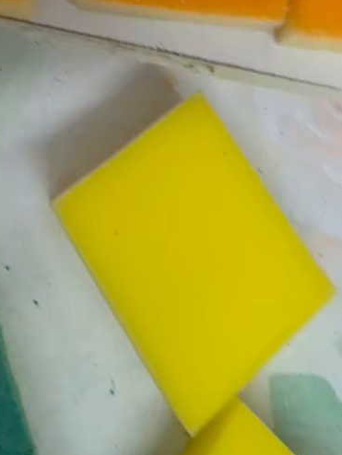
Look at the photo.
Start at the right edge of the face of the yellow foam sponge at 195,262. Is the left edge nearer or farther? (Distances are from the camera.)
nearer
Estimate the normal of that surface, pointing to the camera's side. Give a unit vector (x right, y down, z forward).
(0.19, 0.04, -0.98)
